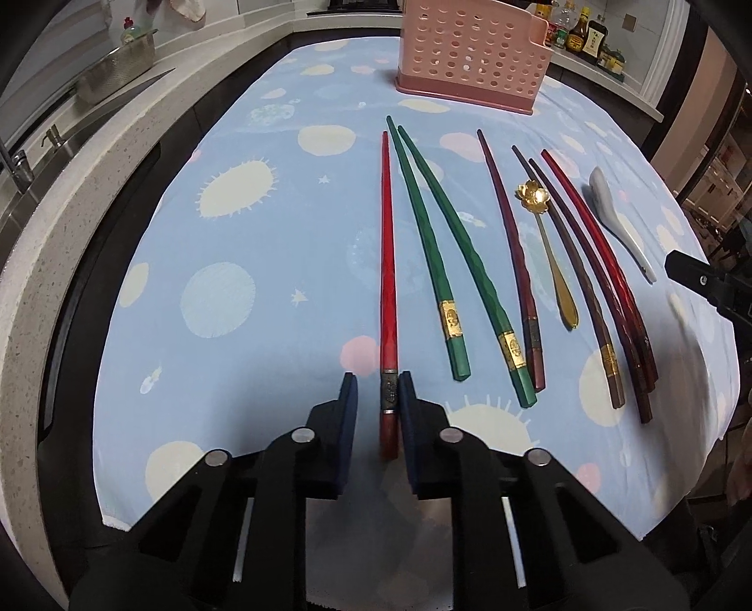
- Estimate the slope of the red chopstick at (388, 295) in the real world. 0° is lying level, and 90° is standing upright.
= 1°
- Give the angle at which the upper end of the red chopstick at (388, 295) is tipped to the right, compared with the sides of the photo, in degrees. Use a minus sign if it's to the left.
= -1
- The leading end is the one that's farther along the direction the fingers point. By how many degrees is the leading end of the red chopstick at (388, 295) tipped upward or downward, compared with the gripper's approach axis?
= up by 47°
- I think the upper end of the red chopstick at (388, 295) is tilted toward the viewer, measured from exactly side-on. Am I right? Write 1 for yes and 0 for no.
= 0
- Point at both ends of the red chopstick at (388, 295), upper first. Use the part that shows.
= (385, 131) and (388, 460)
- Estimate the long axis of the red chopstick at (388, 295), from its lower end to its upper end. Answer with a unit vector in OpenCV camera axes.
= x=0.01, y=-0.89, z=0.46
